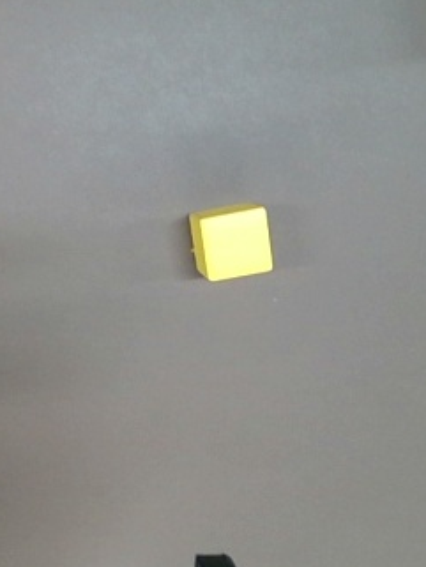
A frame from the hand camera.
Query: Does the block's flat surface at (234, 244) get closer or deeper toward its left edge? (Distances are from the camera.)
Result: Closer.
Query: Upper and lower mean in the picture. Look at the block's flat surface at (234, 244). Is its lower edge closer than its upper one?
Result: Nope.
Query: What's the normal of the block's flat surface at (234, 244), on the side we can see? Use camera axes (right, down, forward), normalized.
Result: x=0.18, y=0.23, z=-0.96
